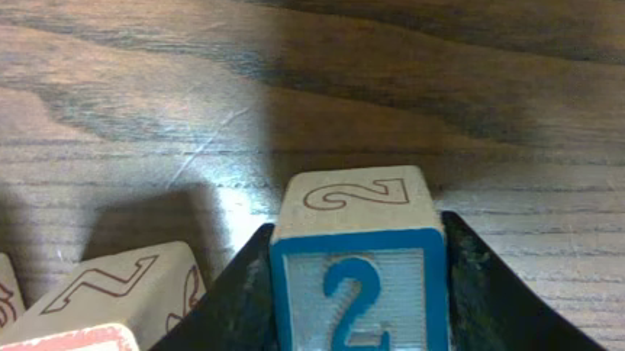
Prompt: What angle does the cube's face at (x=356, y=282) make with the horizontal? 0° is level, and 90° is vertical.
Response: 4°

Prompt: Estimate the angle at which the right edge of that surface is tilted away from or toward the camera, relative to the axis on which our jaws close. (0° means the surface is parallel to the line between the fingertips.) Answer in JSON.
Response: {"direction": "away", "degrees": 1}

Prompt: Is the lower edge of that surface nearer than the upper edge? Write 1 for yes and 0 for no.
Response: 0

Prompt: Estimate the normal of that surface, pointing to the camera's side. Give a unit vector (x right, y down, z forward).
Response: x=-0.06, y=0.30, z=-0.95

